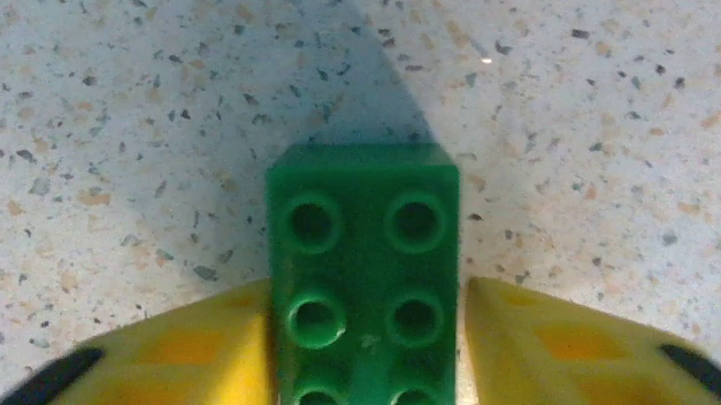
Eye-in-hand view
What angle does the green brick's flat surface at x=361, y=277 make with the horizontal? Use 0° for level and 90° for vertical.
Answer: 1°
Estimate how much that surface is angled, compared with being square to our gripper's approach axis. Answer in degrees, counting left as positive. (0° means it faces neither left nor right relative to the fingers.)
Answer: -1
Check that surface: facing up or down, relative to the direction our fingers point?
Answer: up
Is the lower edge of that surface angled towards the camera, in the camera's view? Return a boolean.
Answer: false
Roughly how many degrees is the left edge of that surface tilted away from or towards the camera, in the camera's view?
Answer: 0°
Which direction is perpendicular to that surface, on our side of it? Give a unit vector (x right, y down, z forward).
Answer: [0.00, 0.32, -0.95]
